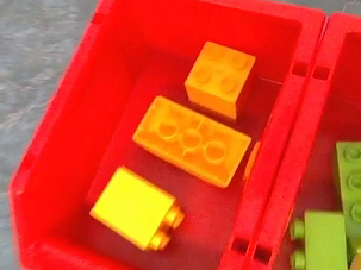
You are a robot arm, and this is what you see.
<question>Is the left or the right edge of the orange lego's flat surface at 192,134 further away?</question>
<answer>Left</answer>
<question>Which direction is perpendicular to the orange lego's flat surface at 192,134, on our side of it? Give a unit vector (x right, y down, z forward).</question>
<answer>[-0.18, -0.15, -0.97]</answer>
